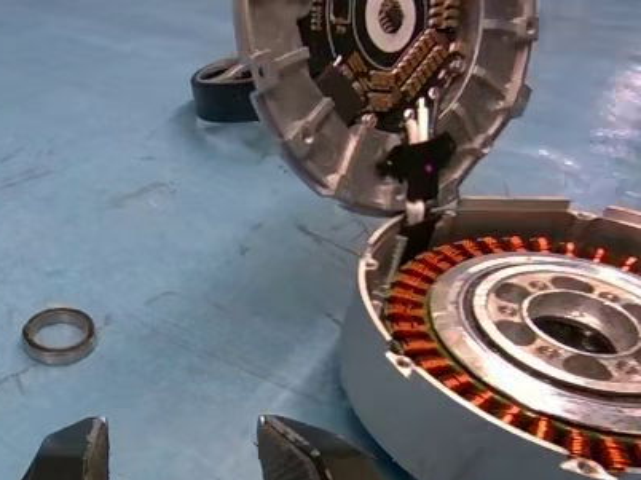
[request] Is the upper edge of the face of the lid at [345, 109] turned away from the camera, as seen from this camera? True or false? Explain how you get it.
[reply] Normal (right, down, forward): (0.62, -0.10, -0.78)
Result: True.
